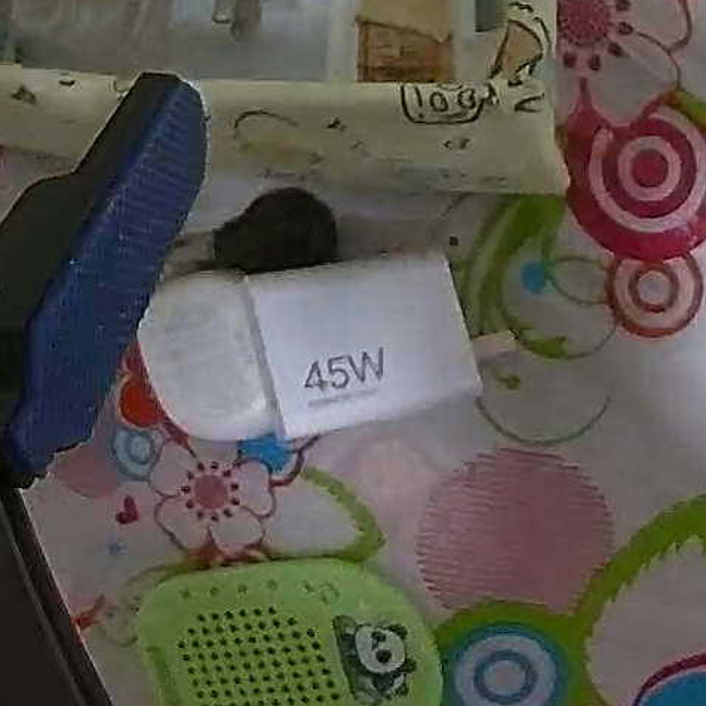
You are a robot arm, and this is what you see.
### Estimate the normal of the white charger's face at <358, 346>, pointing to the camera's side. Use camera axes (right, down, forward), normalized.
(0.21, -0.07, -0.98)

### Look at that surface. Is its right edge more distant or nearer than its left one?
more distant

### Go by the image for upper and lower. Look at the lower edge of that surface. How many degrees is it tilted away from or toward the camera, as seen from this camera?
4° toward

